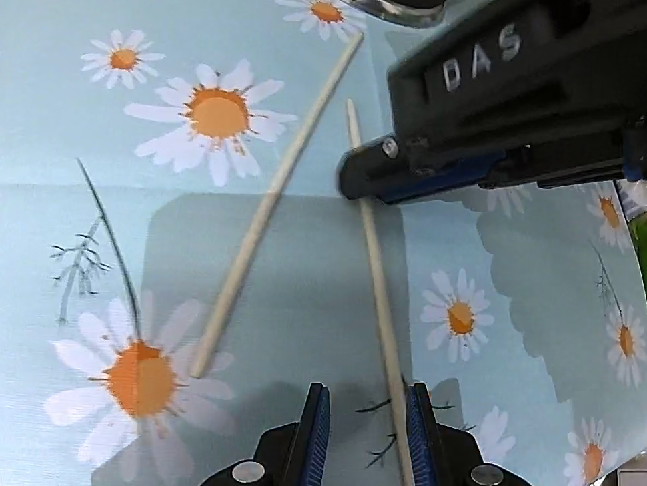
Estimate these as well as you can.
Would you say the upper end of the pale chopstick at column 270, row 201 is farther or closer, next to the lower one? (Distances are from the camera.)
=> farther
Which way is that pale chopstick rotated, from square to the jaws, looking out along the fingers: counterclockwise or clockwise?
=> clockwise
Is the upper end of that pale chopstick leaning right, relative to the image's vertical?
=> yep
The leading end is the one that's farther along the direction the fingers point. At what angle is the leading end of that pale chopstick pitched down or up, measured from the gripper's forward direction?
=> 50 degrees up
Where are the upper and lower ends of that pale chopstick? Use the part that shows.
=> column 362, row 32 and column 195, row 378
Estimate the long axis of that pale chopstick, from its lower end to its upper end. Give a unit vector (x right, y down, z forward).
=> (0.30, -0.82, 0.48)
